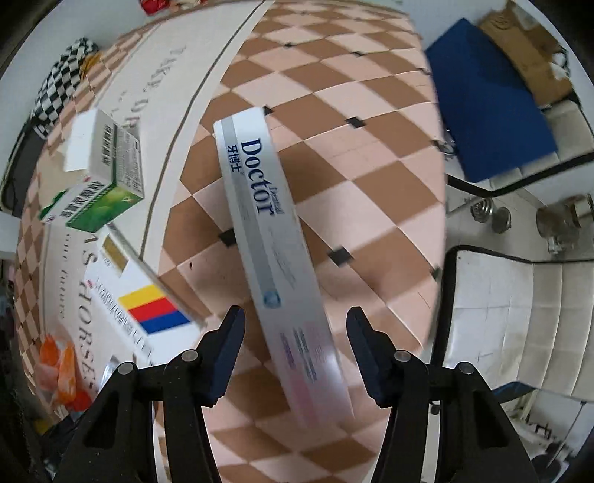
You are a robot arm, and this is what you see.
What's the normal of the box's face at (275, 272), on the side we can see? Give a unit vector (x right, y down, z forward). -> (0.00, -0.12, -0.99)
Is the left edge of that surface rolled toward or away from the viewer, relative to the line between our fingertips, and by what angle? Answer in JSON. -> {"direction": "none", "degrees": 0}
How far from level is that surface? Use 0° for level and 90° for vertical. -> 2 degrees
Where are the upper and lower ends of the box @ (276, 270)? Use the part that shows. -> (239, 111) and (321, 426)
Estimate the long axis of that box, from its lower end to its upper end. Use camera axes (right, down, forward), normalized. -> (-0.26, -0.96, 0.12)
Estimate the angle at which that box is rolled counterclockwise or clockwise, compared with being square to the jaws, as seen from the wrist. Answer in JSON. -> {"direction": "CCW", "degrees": 16}
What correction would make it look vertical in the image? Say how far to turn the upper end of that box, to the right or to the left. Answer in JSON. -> {"turn": "right", "degrees": 15}
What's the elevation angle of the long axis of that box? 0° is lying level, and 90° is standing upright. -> 1 degree
